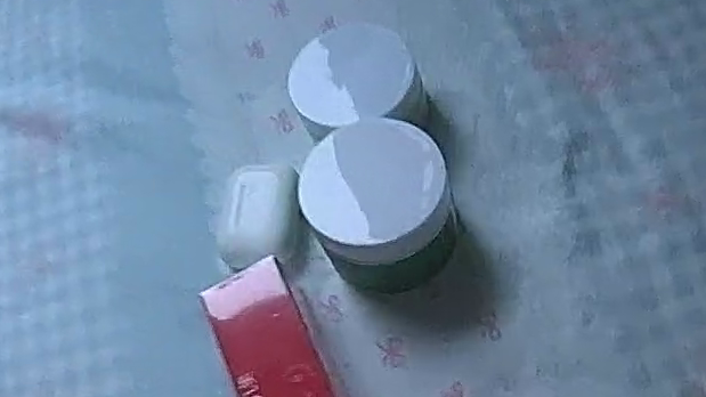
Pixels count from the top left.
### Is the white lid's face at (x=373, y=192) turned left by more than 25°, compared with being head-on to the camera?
no

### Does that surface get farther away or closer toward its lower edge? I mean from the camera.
closer

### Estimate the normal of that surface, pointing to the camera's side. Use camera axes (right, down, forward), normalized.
x=-0.22, y=-0.47, z=-0.85

